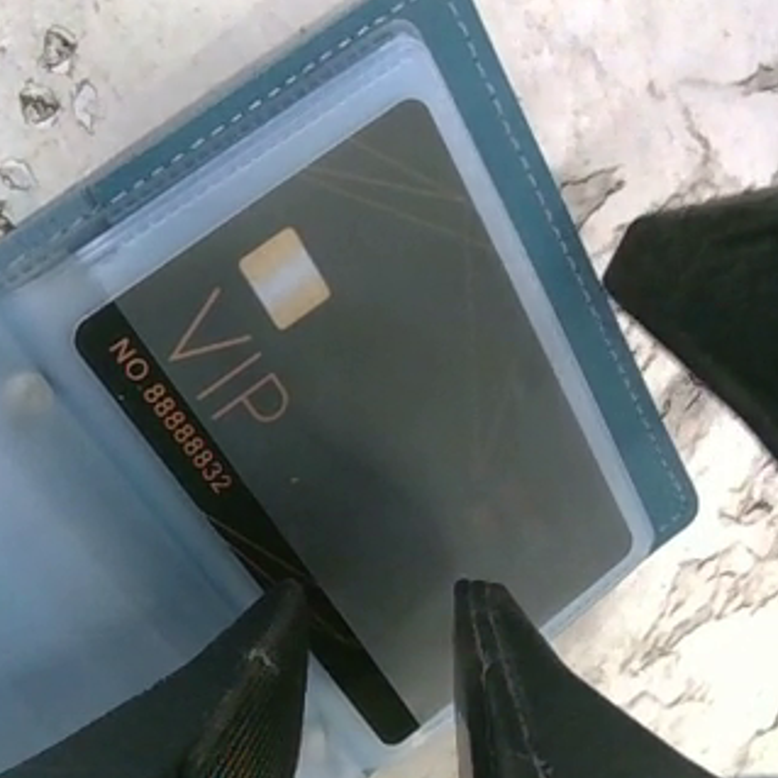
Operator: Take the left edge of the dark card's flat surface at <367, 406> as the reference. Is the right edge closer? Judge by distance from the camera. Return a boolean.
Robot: False
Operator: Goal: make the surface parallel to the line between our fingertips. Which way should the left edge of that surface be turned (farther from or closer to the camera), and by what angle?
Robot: Turn it farther from the camera by 29 deg
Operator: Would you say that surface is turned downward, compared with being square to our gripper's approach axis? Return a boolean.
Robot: False
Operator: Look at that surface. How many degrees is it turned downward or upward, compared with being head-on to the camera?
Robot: Down by 12 deg
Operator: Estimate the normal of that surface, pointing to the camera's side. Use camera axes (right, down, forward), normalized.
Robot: x=0.46, y=0.17, z=-0.87
